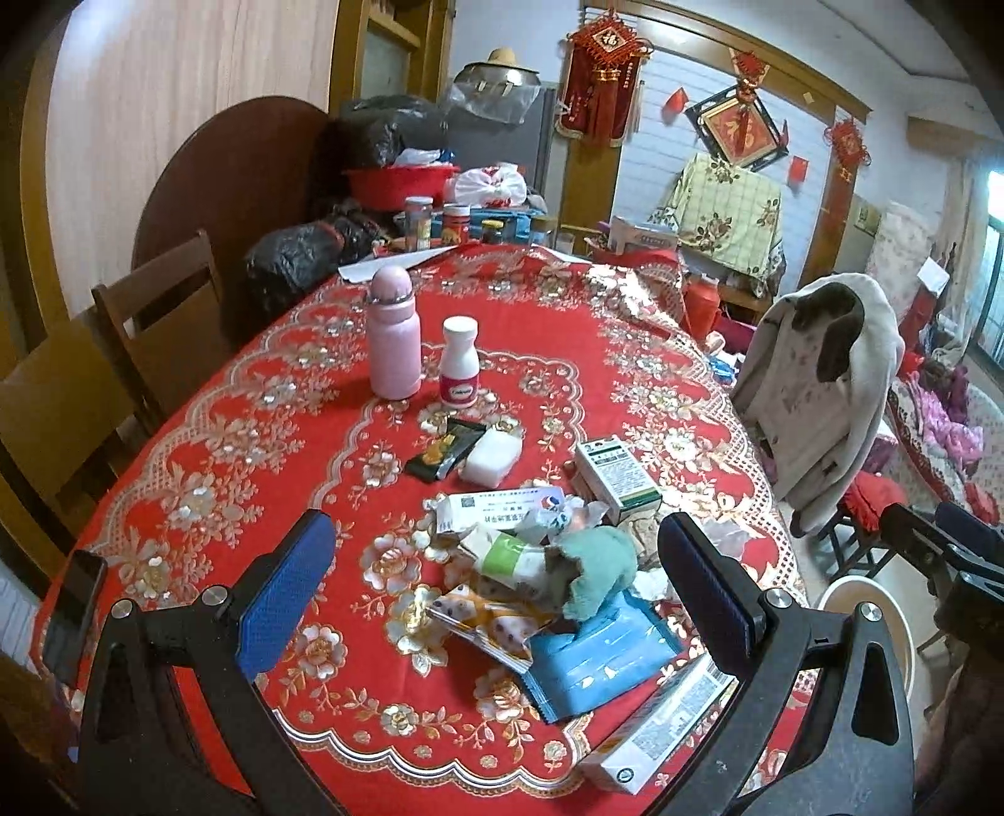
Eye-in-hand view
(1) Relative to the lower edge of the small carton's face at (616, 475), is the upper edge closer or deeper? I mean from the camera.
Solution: deeper
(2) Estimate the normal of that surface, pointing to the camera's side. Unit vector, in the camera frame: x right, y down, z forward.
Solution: x=-0.06, y=-0.84, z=-0.54
